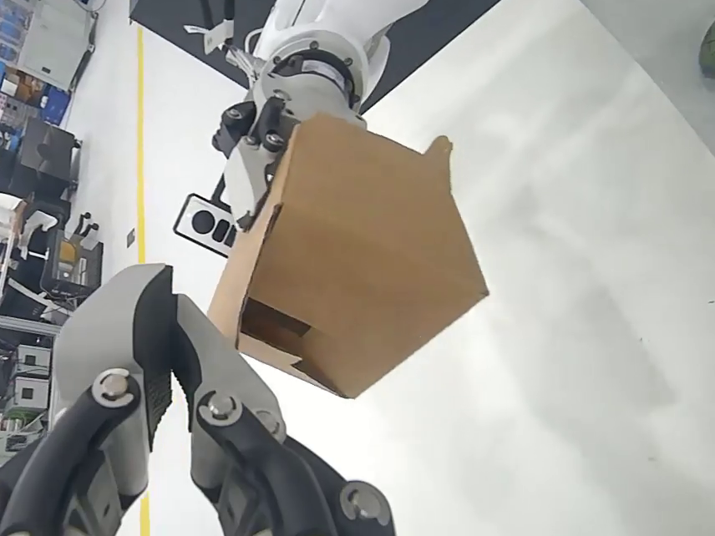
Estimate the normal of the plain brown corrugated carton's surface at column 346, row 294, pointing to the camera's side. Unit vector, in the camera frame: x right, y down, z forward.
[0.04, 0.55, -0.83]
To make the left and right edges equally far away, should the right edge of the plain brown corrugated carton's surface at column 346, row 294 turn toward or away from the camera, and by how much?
Turn it 1° toward the camera
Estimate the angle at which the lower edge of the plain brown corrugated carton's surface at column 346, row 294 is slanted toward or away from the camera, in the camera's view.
37° away
